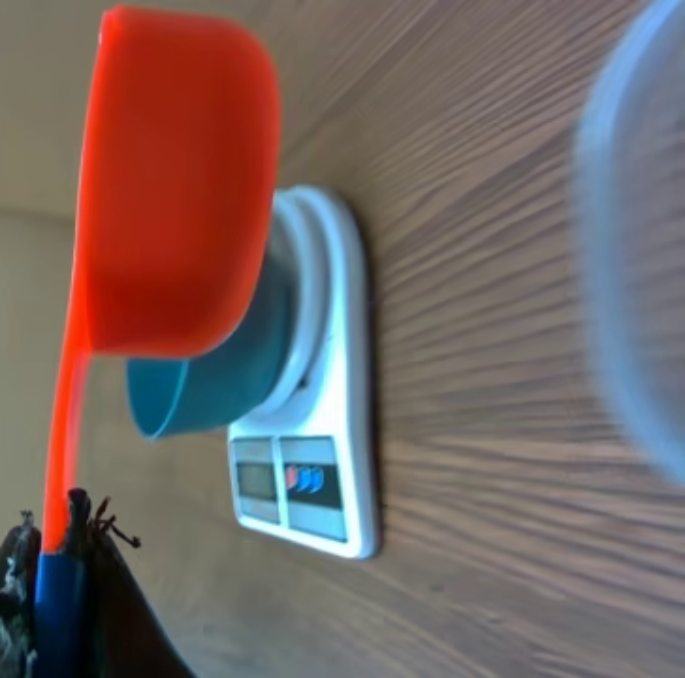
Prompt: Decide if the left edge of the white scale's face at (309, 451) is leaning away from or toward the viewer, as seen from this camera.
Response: Away from the viewer

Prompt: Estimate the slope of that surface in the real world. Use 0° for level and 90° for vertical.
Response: 5°

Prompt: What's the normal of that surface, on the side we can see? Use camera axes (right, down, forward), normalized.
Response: (-0.84, -0.01, -0.54)

